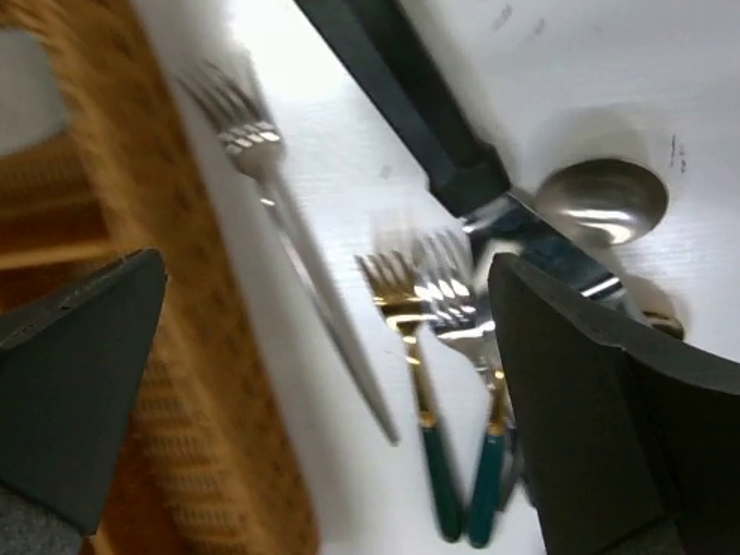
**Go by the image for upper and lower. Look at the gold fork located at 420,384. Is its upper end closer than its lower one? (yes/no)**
Yes

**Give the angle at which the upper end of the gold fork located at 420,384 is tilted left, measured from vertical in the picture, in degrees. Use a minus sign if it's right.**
13

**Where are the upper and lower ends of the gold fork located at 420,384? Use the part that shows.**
389,249 and 456,540

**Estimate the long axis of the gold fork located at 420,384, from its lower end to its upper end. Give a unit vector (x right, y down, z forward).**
(-0.22, -0.88, -0.42)

